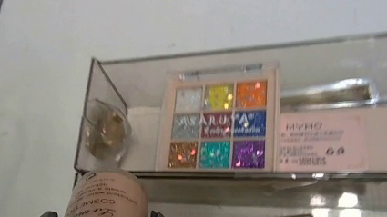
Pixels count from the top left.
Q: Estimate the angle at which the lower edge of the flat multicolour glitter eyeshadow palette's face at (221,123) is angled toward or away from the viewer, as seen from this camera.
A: 25 degrees toward
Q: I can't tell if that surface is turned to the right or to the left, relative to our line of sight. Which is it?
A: Left
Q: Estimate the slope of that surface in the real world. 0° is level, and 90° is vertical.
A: 5 degrees
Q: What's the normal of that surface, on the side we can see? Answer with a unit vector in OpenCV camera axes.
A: x=-0.23, y=-0.45, z=-0.86
